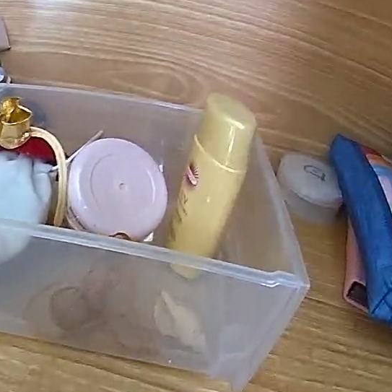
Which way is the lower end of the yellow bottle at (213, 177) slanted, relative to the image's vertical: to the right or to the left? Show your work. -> Ends: lower (187, 255); upper (234, 98)
Result: Left.
